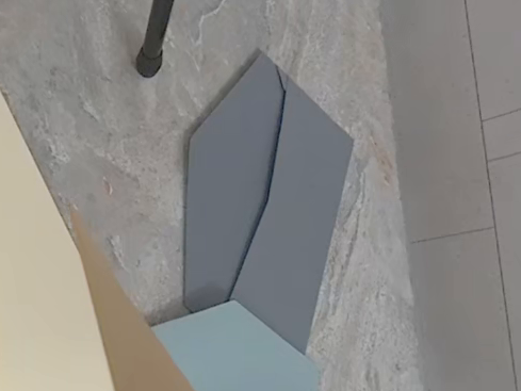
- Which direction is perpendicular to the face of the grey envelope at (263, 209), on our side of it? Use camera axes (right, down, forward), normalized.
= [0.70, -0.18, -0.69]
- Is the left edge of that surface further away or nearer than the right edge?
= nearer
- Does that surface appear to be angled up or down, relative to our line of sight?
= up
